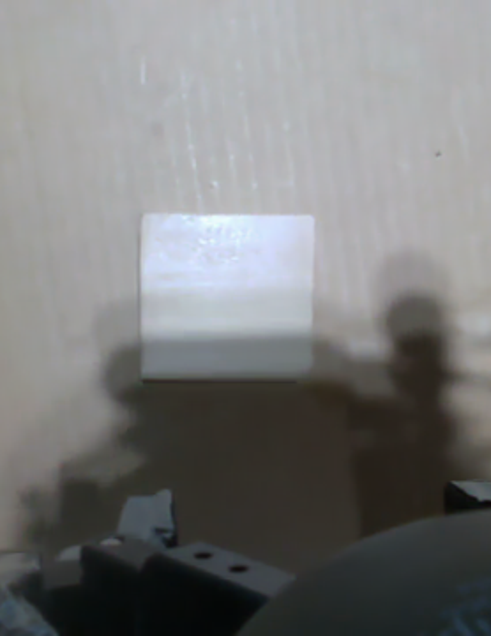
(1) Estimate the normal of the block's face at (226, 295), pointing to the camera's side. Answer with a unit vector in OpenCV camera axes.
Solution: (0.10, 0.09, -0.99)
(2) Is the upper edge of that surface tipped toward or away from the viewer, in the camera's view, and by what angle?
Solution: 4° toward
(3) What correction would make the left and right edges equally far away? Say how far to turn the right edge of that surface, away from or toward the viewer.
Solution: turn it 5° toward the viewer
